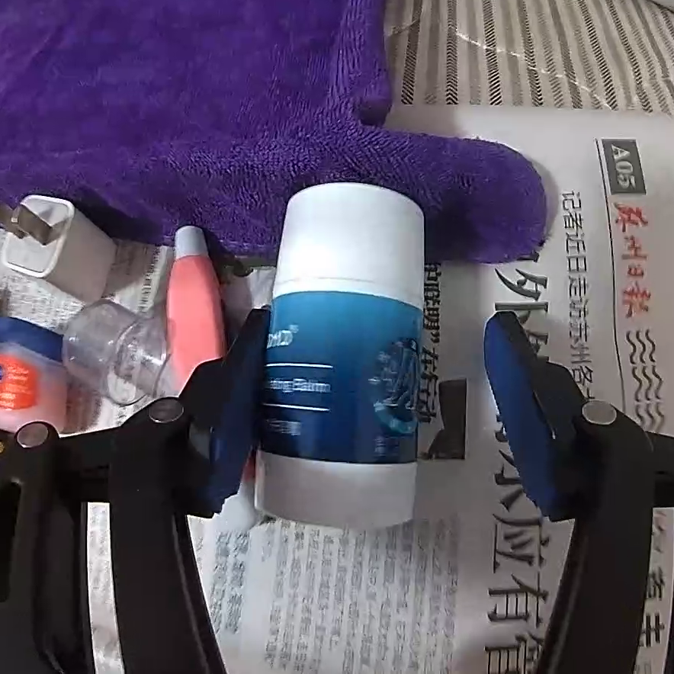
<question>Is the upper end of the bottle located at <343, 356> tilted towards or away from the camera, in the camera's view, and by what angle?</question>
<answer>10° away from the camera</answer>
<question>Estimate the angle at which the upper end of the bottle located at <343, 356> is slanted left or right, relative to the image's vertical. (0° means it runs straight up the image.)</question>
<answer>2° right</answer>
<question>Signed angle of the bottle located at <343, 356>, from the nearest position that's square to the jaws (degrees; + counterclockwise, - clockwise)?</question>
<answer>-1</answer>
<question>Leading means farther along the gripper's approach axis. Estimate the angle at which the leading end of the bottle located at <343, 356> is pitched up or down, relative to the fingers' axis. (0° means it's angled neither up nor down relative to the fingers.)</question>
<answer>47° up</answer>
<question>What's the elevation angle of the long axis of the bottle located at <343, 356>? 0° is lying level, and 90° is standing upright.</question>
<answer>2°</answer>
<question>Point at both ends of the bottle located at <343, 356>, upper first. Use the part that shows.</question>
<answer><351, 182> and <339, 528></answer>
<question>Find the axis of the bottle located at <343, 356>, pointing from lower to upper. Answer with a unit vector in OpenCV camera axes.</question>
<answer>(0.05, -0.98, 0.20)</answer>
